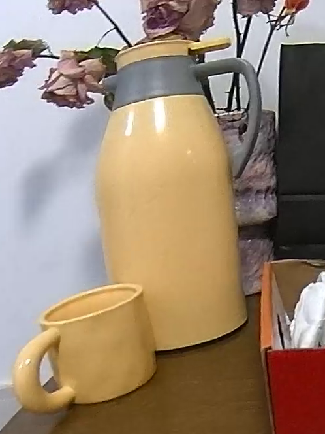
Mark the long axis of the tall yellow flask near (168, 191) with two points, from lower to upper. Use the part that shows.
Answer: (195, 346) and (152, 39)
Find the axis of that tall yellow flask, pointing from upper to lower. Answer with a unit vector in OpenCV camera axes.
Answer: [0.19, 0.98, -0.05]
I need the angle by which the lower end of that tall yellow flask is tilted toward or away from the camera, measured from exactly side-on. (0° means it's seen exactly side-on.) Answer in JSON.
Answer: {"direction": "toward", "degrees": 6}
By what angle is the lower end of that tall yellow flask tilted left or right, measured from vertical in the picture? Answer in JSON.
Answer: {"direction": "right", "degrees": 8}
